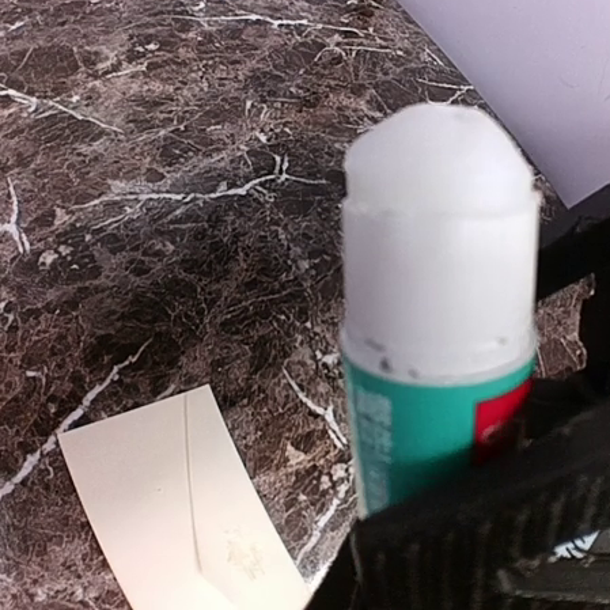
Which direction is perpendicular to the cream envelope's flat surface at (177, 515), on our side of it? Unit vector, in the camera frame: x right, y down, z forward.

(0.33, -0.41, -0.85)

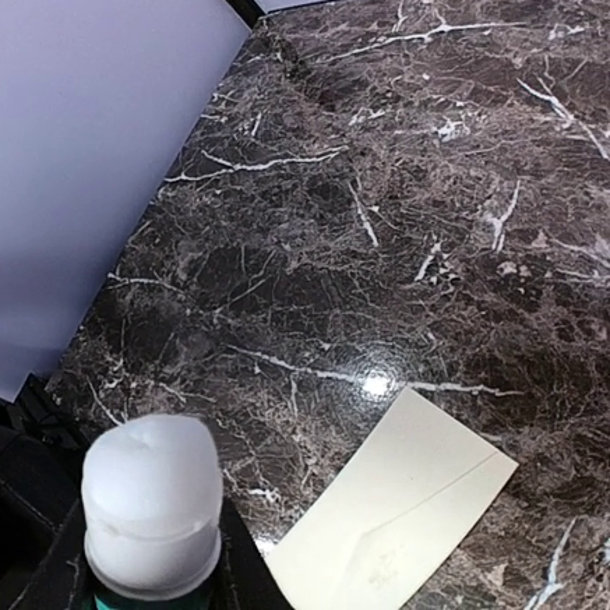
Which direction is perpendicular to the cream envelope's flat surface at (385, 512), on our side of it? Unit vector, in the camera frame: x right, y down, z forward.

(-0.45, -0.40, -0.79)

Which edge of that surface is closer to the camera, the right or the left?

Right

